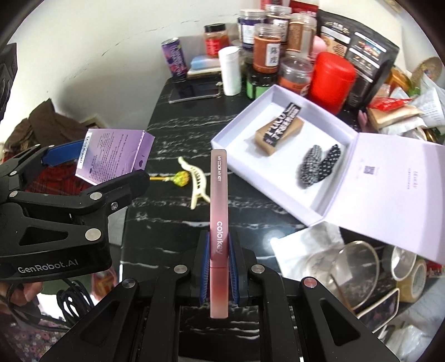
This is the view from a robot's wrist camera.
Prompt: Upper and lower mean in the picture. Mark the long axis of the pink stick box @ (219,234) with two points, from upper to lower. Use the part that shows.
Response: (218,149) and (219,318)

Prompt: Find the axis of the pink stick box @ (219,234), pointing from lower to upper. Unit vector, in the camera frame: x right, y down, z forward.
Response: x=-0.01, y=-0.94, z=0.33

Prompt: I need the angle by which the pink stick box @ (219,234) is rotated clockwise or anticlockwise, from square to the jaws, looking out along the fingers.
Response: 0°.

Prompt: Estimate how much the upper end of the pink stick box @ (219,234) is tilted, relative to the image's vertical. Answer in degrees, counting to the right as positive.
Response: 0

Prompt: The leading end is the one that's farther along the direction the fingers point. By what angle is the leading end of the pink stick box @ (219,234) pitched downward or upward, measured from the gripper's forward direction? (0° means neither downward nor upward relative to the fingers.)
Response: Up by 59°.

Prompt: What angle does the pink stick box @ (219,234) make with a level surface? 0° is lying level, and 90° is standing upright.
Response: 5°.

